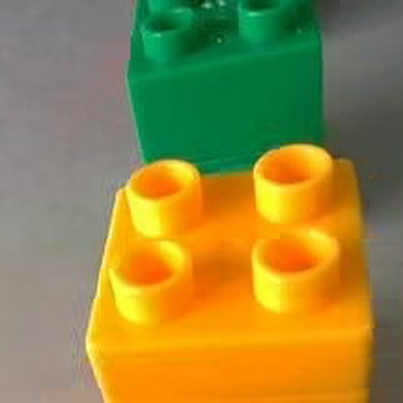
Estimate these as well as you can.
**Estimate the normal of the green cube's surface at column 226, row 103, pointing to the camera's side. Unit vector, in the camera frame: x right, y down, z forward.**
(0.00, 0.49, -0.87)

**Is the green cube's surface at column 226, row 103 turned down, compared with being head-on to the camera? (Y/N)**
Y

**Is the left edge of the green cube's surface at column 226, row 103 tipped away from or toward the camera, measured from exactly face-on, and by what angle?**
2 deg toward the camera

